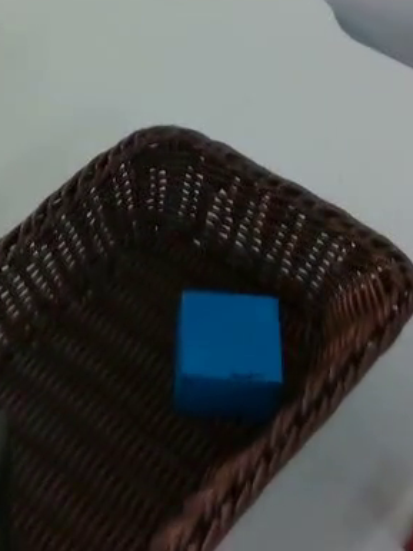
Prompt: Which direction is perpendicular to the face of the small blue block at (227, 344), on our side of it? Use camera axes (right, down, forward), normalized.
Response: (0.11, -0.52, -0.85)

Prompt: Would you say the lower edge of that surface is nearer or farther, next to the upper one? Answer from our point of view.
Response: Nearer.

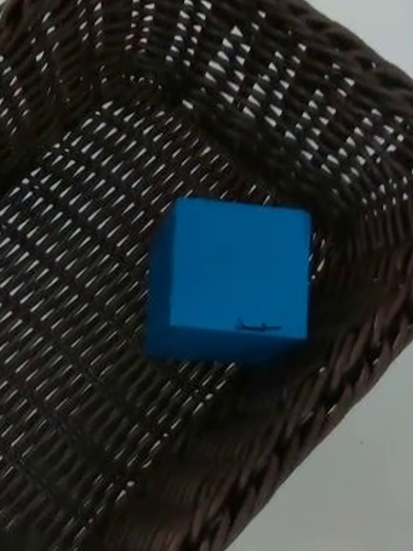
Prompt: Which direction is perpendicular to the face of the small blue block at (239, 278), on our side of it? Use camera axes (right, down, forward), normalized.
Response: (0.12, -0.38, -0.92)

